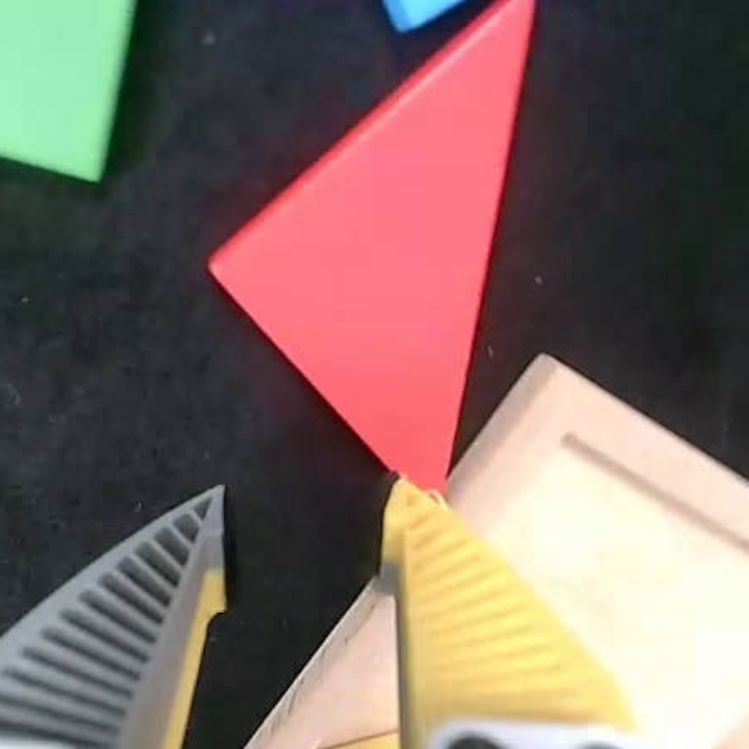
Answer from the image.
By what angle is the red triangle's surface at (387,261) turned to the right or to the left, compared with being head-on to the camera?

15° right

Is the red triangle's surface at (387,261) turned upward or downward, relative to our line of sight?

down

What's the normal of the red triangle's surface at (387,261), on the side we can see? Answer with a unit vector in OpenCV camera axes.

(0.24, 0.28, -0.93)

